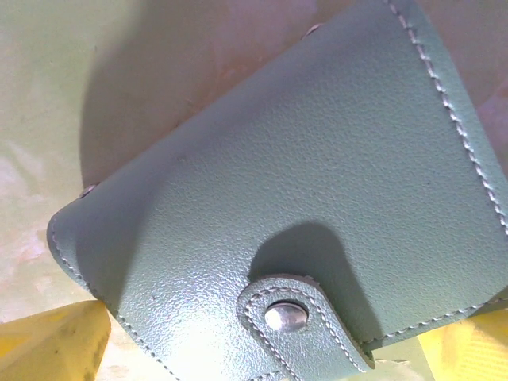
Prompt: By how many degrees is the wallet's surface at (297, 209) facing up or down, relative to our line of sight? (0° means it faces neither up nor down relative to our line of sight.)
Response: down by 21 degrees

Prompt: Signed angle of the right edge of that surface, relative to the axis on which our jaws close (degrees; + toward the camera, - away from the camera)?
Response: 6

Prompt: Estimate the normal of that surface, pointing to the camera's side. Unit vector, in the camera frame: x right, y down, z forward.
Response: x=-0.11, y=0.30, z=-0.95

